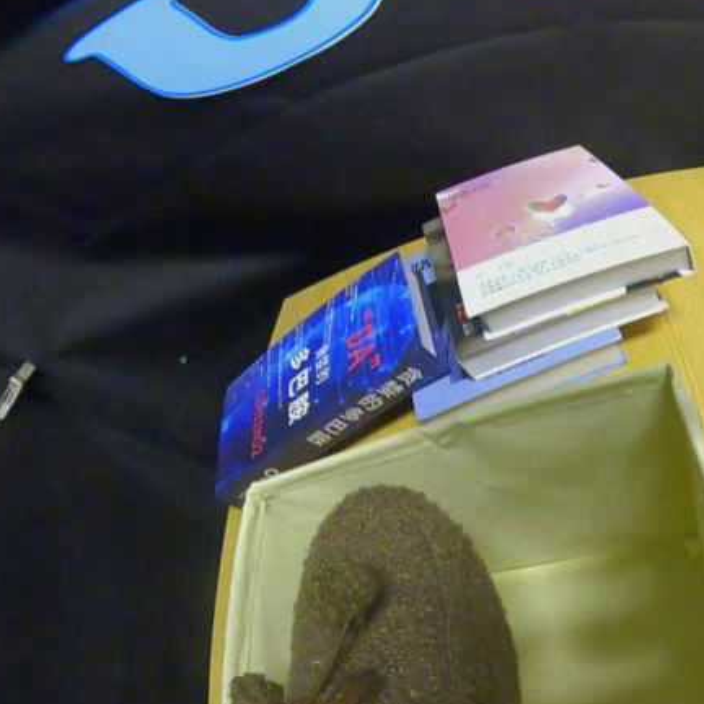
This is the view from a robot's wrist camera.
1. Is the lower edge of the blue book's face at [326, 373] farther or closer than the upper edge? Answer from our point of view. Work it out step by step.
Normal (right, down, forward): [-0.72, -0.49, -0.48]
Result: Closer.
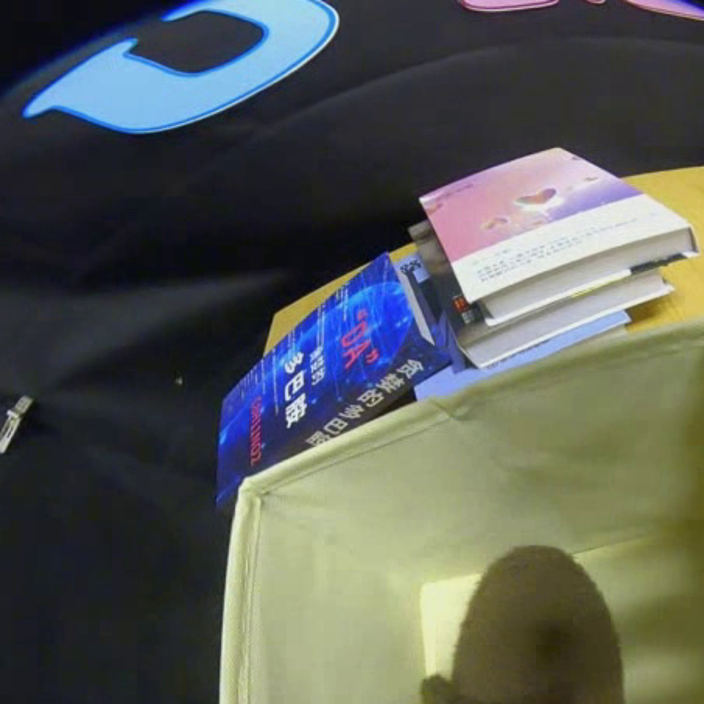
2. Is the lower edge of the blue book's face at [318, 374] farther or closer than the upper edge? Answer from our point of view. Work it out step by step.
Normal (right, down, forward): [-0.74, -0.47, -0.48]
Result: Closer.
